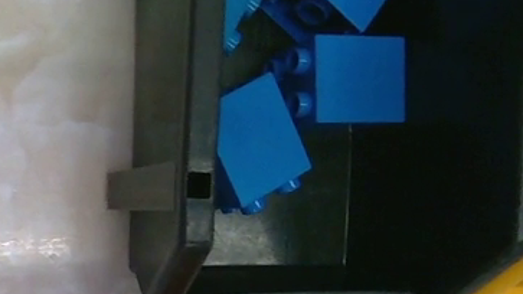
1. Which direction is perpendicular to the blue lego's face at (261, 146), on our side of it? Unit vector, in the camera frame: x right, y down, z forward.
x=0.50, y=-0.07, z=-0.86
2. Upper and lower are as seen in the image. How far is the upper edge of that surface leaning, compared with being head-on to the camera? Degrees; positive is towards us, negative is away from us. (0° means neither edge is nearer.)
-5
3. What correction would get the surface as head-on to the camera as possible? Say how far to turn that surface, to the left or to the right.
turn it left by 30 degrees
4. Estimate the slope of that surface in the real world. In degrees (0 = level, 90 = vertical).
1 degree
